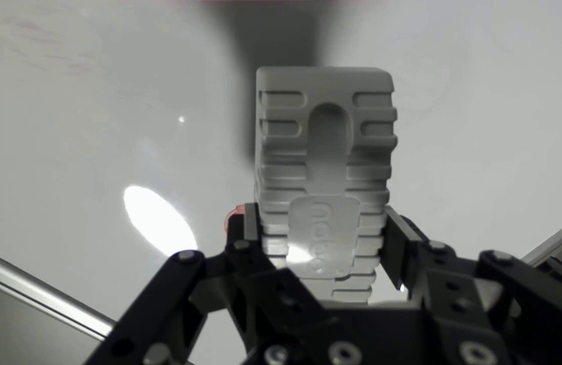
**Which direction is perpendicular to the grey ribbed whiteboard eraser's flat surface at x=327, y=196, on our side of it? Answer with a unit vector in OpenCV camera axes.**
x=0.15, y=0.26, z=-0.96

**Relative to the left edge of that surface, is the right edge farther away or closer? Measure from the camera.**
farther away

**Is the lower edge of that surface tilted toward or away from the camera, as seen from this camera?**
away from the camera

